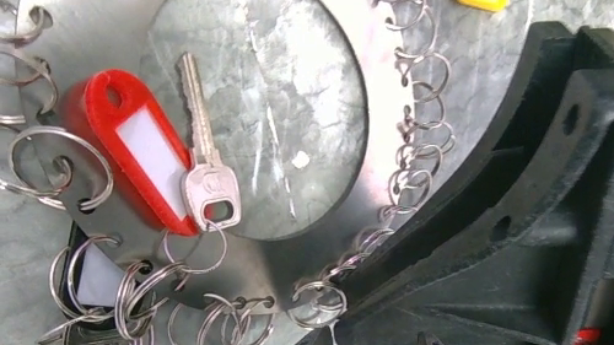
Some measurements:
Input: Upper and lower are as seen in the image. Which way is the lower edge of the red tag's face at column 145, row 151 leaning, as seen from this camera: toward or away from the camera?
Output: toward the camera
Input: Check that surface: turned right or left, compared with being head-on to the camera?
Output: right
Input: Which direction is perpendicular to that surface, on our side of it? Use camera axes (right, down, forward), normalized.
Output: (0.83, -0.13, -0.54)
